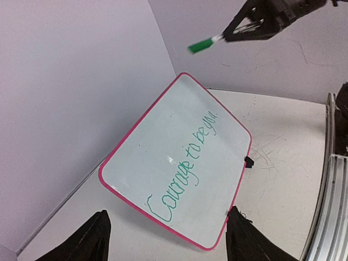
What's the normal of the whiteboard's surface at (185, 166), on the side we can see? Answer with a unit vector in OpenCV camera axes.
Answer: (0.48, -0.37, -0.80)
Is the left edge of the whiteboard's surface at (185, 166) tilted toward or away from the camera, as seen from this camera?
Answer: toward the camera
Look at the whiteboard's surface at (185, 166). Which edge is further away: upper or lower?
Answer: the upper edge
